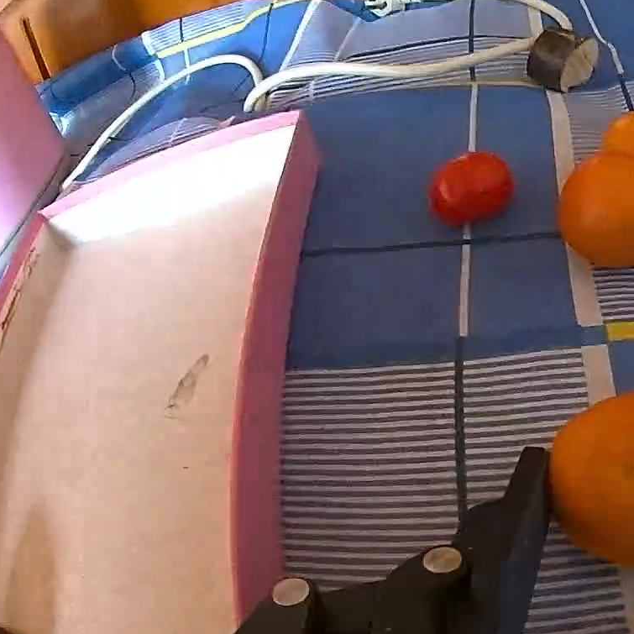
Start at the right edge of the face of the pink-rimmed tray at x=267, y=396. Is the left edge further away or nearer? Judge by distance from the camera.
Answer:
nearer
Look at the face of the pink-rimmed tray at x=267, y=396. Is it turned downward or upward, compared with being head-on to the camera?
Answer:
upward
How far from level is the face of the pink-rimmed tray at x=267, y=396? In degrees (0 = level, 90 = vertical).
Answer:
83°
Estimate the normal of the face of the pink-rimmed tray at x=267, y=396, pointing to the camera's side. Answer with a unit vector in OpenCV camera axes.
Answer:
(0.96, -0.12, -0.26)
